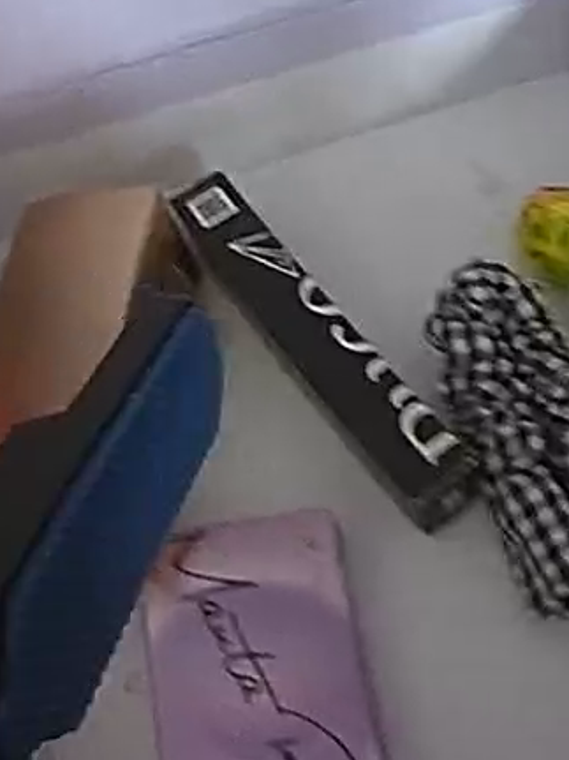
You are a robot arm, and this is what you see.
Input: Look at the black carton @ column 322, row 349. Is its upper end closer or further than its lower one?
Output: Further.
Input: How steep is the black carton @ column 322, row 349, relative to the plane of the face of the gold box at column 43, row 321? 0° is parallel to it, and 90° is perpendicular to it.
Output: 9 degrees.
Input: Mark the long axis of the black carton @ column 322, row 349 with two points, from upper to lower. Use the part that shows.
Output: column 183, row 186 and column 468, row 505
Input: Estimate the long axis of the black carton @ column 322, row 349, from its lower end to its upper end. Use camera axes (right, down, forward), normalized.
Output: x=-0.56, y=-0.67, z=0.49
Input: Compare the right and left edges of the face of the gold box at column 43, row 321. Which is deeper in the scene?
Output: Left.
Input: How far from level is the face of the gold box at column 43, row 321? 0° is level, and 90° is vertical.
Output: 12 degrees.
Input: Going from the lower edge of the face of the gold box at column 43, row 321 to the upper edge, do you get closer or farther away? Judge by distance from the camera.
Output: Farther away.
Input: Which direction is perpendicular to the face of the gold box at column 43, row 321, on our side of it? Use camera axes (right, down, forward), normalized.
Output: x=-0.29, y=-0.57, z=-0.77
